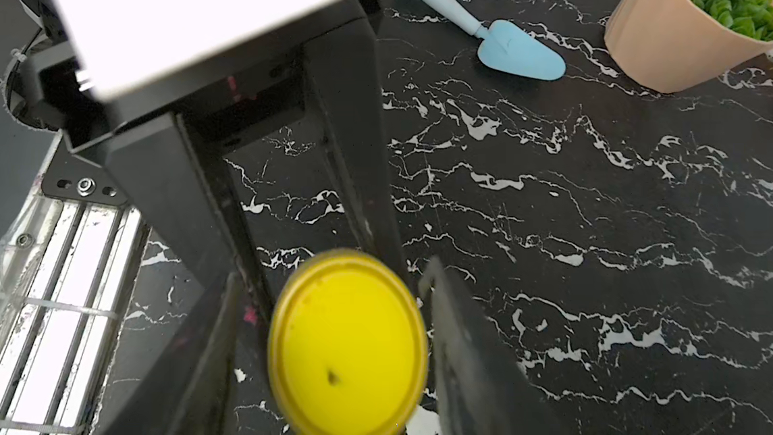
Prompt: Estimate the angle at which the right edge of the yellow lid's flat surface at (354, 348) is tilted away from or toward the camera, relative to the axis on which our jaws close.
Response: 3 deg away

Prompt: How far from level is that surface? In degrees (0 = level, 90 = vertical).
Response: 20 deg

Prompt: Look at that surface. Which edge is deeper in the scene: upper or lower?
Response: Lower

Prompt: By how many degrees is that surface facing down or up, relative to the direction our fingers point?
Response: 42 deg up

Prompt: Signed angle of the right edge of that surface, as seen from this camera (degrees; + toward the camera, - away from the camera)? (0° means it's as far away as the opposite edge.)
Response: -5

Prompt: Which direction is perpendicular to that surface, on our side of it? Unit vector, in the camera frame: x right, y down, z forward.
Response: [0.16, 0.08, -0.98]

